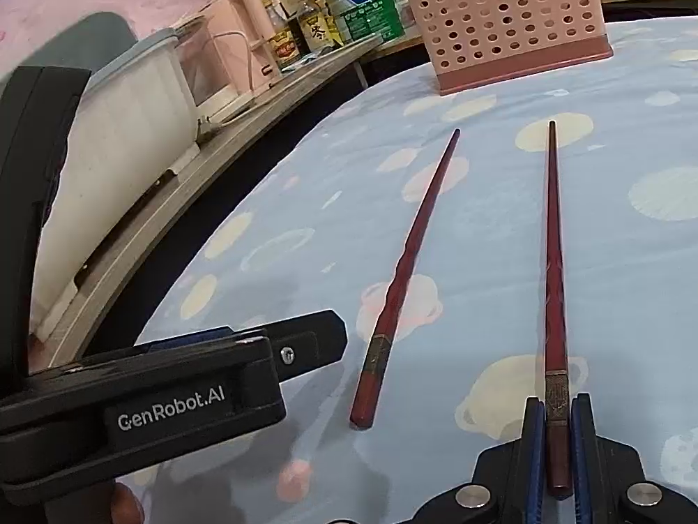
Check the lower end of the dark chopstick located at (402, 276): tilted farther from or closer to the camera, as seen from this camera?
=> closer to the camera
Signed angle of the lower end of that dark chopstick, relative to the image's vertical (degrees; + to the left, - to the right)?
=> 18
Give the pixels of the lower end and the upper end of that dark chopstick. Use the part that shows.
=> (359, 429) and (458, 129)
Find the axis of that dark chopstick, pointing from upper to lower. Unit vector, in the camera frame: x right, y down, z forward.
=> (-0.31, 0.65, -0.70)
